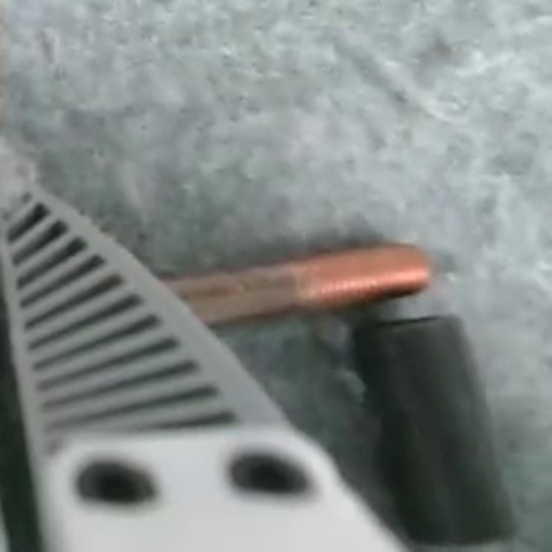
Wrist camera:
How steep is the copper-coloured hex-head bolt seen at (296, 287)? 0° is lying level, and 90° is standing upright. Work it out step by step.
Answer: Ends: left (172, 307); right (431, 265)
Axis, right to left (right, down, forward): x=-0.85, y=0.18, z=-0.49
Up: x=0.52, y=-0.13, z=-0.84
Result: 3 deg
